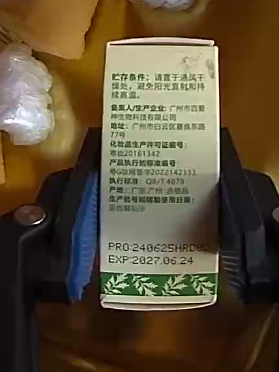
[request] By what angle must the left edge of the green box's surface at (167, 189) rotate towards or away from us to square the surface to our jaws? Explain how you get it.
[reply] Normal (right, down, forward): x=-0.06, y=0.10, z=-0.99
Line between the fingertips: x=1.00, y=0.01, z=-0.04
Result: turn it 1° towards us
